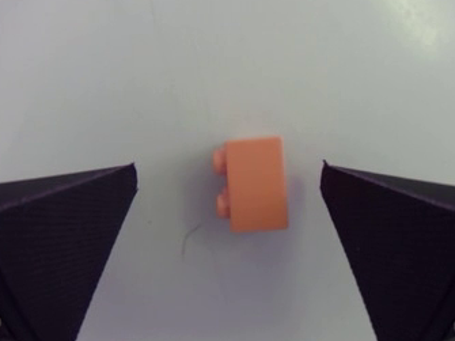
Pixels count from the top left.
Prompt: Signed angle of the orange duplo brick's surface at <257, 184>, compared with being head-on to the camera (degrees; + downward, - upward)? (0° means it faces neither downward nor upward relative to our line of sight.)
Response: 8

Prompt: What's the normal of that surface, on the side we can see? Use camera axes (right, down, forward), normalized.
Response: (-0.10, 0.10, -0.99)

